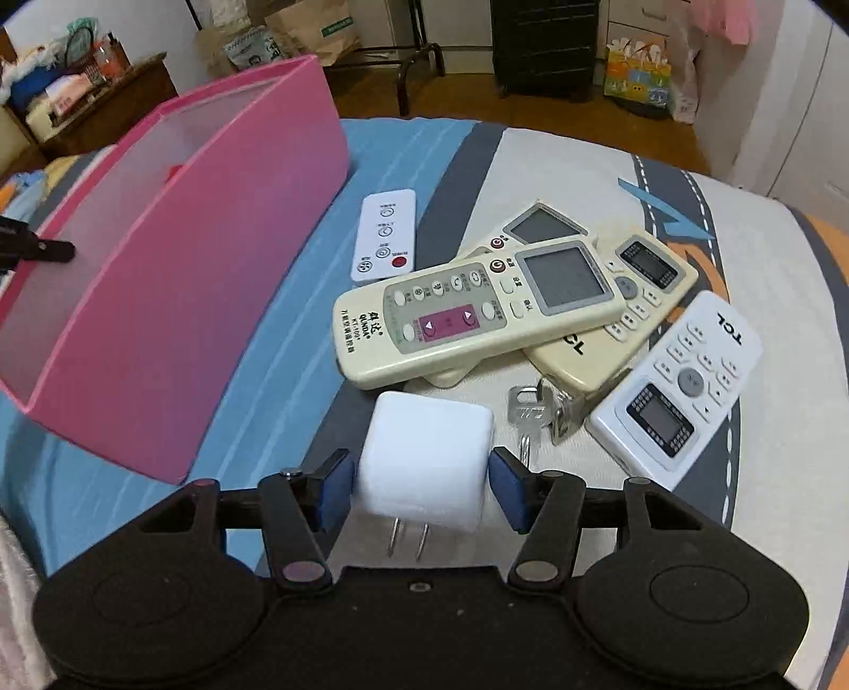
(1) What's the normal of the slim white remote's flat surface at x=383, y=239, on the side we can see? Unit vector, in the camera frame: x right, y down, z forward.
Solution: [-0.16, -0.50, -0.85]
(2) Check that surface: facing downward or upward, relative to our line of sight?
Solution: upward
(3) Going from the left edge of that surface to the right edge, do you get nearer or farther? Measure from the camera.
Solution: nearer
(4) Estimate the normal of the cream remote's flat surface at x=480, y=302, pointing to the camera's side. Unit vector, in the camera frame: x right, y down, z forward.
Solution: [-0.11, -0.48, -0.87]
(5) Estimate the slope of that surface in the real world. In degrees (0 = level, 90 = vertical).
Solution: 3 deg
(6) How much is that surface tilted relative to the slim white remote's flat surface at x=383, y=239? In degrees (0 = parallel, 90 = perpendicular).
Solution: 3 deg
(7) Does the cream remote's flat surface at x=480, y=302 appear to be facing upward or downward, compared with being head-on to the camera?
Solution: upward
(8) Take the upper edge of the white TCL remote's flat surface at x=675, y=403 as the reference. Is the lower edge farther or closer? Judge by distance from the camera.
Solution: closer
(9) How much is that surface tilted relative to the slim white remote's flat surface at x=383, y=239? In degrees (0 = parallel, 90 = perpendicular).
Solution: 1 deg
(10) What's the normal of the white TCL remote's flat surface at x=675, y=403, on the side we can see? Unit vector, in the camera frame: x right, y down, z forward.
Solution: [-0.14, -0.50, -0.85]
